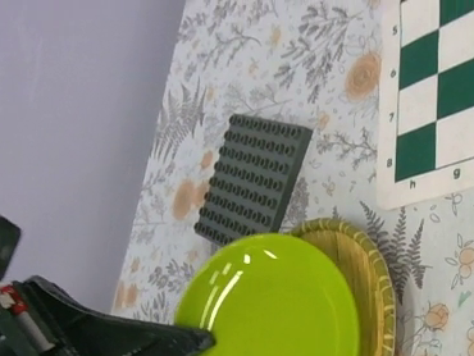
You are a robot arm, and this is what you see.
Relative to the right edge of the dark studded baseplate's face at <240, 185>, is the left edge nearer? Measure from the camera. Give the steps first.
Normal (right, down, forward): x=-0.82, y=-0.30, z=-0.49
Result: no
